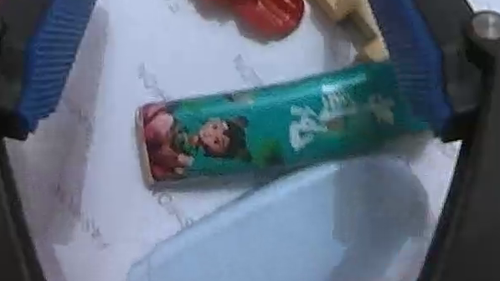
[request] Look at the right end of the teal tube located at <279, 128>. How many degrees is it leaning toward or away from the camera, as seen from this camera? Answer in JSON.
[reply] {"direction": "toward", "degrees": 2}
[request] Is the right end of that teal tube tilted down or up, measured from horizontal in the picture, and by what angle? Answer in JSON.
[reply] {"direction": "up", "degrees": 11}
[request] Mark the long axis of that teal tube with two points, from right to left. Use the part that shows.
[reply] <417, 94> and <139, 146>
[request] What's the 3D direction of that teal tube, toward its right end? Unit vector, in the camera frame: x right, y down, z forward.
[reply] x=0.98, y=-0.17, z=-0.09
